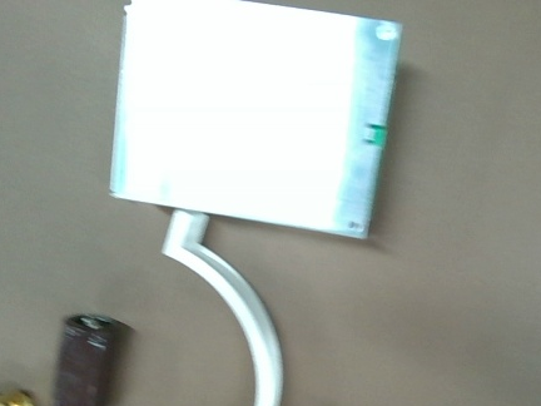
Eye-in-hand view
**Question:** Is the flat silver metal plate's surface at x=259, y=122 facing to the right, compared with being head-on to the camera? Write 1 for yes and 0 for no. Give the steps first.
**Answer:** Normal (right, down, forward): x=-0.24, y=-0.04, z=-0.97
Result: 0

